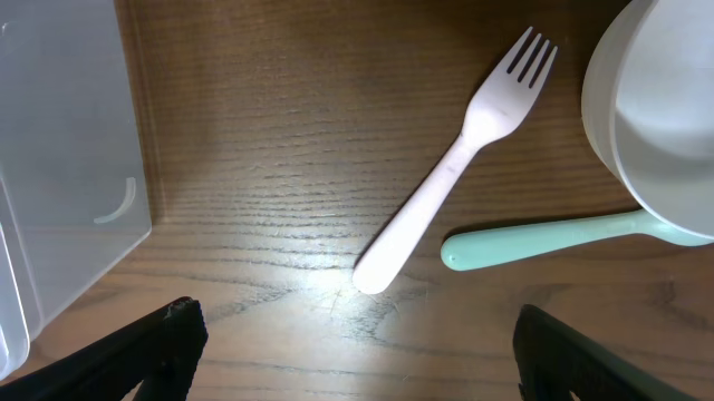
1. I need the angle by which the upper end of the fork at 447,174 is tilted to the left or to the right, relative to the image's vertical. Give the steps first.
Ends: upper 548,37; lower 360,291
Result: right by 36°
